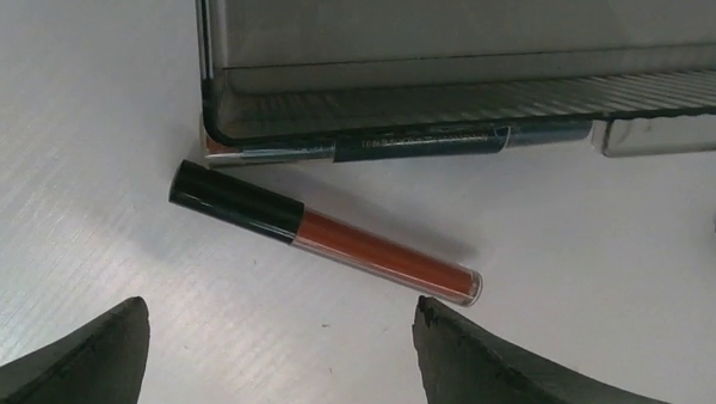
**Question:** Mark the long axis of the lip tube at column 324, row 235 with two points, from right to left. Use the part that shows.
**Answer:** column 479, row 295 and column 174, row 177

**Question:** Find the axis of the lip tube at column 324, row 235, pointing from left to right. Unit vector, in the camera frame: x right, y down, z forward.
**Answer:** (0.86, 0.36, 0.37)

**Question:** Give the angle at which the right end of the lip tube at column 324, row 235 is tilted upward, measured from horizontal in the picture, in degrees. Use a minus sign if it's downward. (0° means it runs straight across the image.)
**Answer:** -21

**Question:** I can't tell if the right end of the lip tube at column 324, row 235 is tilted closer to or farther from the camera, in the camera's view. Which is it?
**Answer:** Farther.

